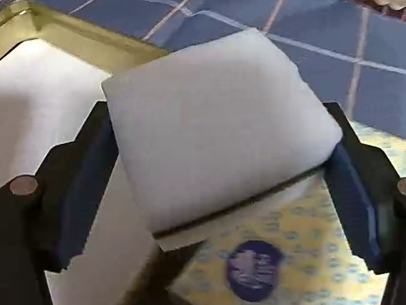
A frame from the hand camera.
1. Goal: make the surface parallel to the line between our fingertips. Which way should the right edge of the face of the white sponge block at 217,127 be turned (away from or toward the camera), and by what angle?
Turn it away from the camera by 6 degrees
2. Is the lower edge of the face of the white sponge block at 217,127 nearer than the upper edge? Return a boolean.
True
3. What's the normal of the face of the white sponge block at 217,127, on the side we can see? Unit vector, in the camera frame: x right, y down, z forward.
[-0.12, -0.50, -0.86]
